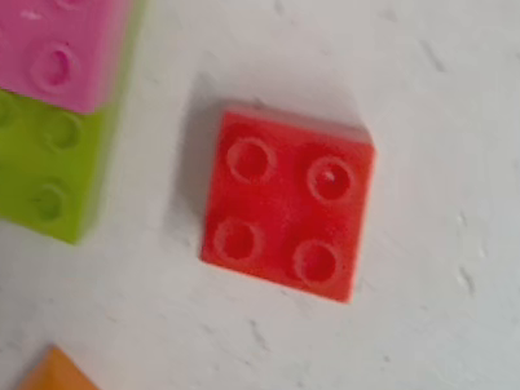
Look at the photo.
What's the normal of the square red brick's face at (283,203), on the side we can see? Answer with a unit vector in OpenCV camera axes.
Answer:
x=-0.07, y=0.19, z=-0.98
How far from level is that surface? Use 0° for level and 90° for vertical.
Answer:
4°
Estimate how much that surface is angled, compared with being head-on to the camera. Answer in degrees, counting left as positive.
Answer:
3
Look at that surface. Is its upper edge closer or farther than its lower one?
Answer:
Closer
